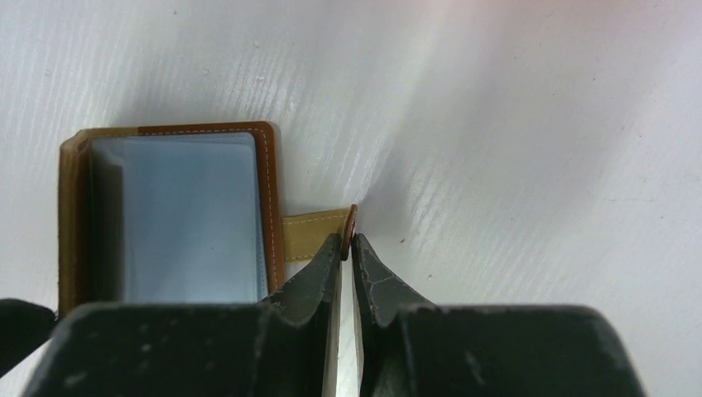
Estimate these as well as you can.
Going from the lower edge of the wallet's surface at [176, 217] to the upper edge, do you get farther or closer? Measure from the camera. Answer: closer
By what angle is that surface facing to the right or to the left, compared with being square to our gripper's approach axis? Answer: right by 1°
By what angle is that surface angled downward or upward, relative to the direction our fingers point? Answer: up by 42°
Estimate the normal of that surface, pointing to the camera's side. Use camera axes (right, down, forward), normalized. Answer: (0.02, 0.15, -0.99)
